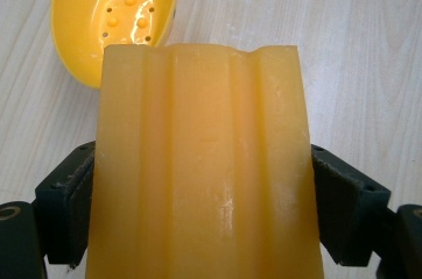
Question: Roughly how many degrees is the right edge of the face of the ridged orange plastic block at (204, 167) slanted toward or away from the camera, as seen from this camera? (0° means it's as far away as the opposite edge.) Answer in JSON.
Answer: {"direction": "away", "degrees": 6}

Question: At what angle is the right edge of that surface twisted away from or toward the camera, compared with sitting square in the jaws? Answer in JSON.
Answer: {"direction": "none", "degrees": 0}

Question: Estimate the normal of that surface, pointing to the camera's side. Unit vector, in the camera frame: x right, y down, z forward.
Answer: (0.13, -0.18, -0.98)

